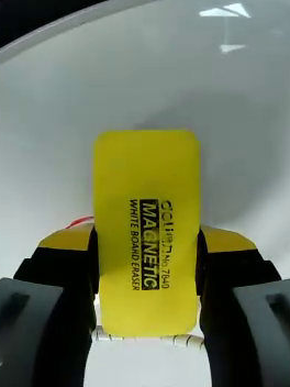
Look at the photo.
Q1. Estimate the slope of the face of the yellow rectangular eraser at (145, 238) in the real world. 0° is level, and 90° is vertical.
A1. 3 deg

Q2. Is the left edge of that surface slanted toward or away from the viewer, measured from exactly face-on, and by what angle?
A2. 0 deg

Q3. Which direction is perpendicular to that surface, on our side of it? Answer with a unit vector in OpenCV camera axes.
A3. (-0.01, 0.06, -1.00)

